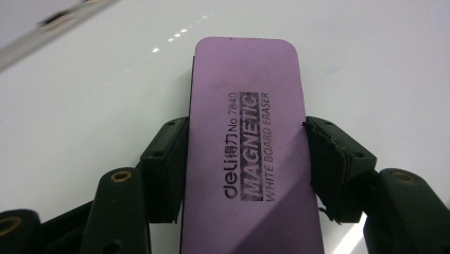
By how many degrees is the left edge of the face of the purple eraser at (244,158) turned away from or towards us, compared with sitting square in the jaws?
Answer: towards by 3 degrees
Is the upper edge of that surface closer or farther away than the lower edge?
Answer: farther away
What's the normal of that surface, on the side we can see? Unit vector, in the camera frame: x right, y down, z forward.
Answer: [0.06, -0.38, -0.92]
